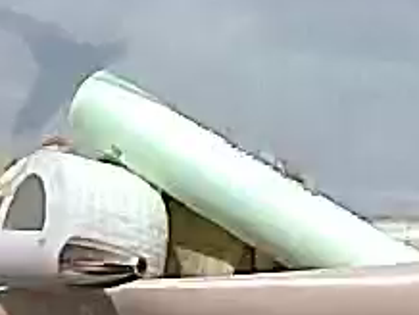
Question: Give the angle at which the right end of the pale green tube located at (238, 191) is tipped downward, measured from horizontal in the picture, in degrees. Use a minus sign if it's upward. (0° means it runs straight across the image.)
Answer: 29

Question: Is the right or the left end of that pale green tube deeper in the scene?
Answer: left

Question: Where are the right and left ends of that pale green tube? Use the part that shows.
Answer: (406, 281) and (72, 97)

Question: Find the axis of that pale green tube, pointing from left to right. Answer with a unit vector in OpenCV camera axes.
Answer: x=0.83, y=0.45, z=-0.33

